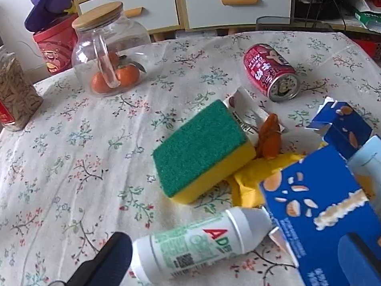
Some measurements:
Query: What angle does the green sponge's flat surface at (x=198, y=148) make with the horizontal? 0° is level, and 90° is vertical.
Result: 27 deg
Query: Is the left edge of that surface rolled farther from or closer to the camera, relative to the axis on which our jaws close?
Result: farther
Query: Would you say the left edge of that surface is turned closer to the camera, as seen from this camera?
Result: nope
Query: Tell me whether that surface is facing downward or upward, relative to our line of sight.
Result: up
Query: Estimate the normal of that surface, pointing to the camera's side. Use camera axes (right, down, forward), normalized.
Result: [-0.57, -0.42, -0.71]
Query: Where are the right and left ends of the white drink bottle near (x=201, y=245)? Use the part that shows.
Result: (x=271, y=220) and (x=130, y=266)
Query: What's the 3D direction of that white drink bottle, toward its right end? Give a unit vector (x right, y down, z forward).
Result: [0.96, -0.26, 0.10]
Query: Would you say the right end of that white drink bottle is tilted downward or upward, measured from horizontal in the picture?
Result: up
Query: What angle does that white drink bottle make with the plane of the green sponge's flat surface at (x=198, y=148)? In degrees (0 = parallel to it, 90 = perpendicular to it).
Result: 31 deg
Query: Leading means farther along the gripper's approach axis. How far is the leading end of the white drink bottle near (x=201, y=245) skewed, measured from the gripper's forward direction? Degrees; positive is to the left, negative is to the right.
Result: -72
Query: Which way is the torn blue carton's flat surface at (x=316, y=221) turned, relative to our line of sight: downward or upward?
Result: up
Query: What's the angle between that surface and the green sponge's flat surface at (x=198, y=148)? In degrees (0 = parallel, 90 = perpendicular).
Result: 5 deg
